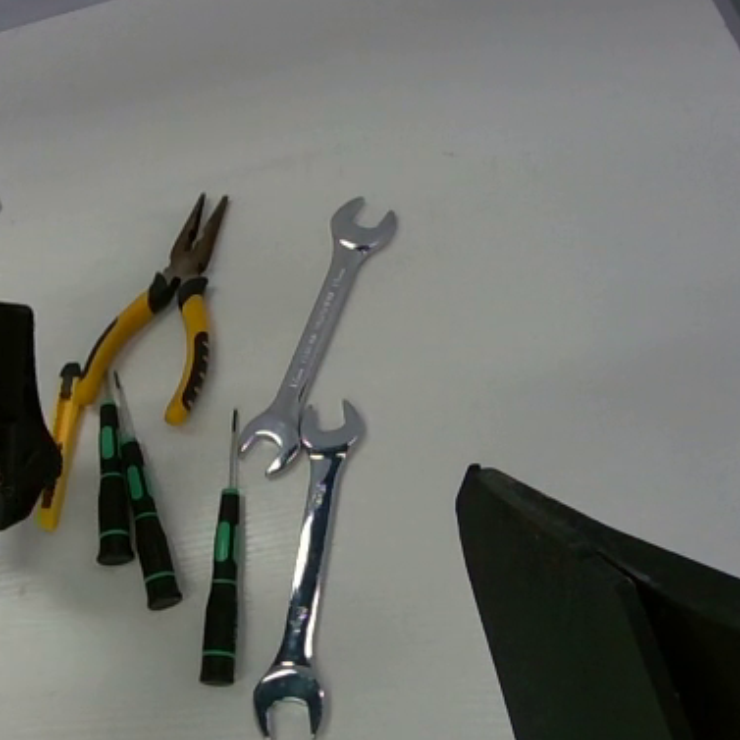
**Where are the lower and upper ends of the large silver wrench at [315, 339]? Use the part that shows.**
[260, 472] and [371, 202]

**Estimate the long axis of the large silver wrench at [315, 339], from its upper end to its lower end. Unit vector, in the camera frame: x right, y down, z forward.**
x=-0.32, y=0.86, z=-0.40

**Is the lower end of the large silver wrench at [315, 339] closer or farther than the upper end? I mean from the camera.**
closer

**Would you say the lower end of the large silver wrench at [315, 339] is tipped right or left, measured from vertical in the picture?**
left

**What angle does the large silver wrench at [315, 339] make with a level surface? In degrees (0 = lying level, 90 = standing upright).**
0 degrees

